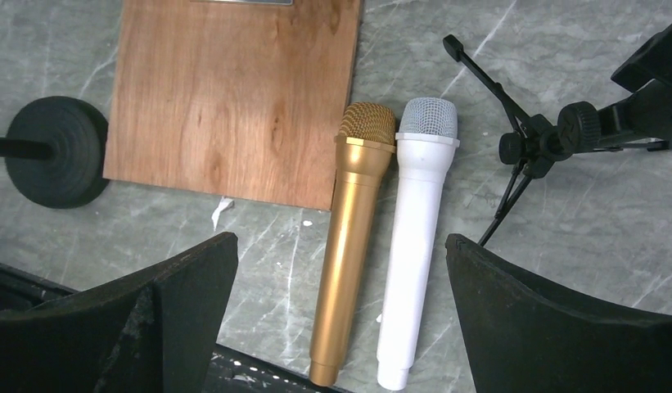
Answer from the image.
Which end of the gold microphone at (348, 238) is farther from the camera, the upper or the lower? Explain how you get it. Ends: upper (372, 103); lower (320, 385)
Axis, lower to upper (right, down, forward): [0.17, -0.97, -0.14]
Result: The lower end.
